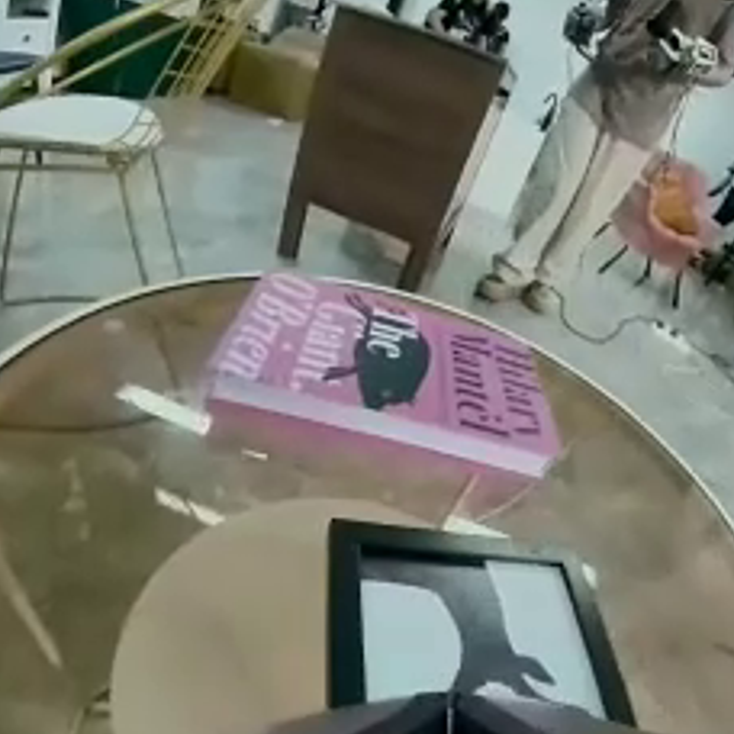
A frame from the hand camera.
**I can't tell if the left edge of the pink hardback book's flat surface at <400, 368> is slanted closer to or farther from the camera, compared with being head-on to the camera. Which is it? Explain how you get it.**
Normal (right, down, forward): x=0.27, y=-0.79, z=-0.55
Result: Closer.

